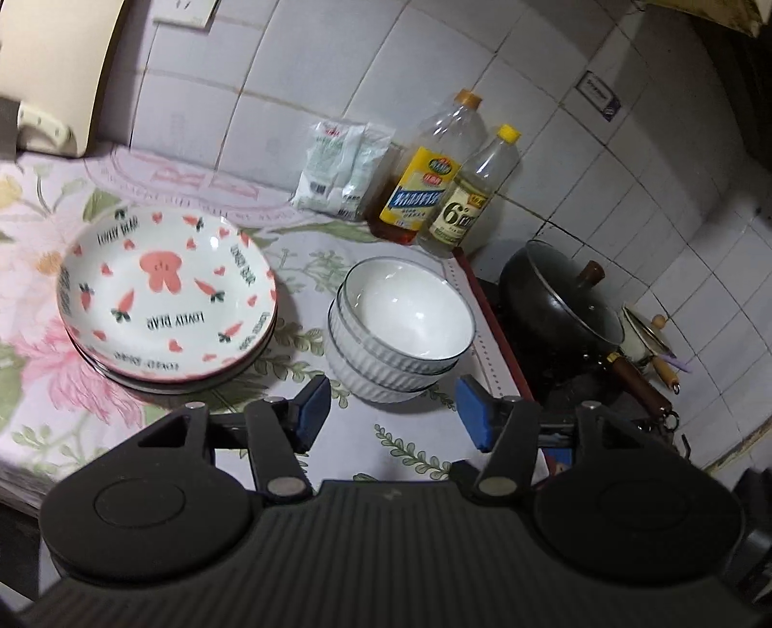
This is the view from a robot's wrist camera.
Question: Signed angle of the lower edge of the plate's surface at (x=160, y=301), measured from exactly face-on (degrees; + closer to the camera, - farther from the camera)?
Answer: 41

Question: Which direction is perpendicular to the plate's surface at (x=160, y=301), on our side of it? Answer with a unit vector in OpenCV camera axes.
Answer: (0.46, -0.64, -0.61)

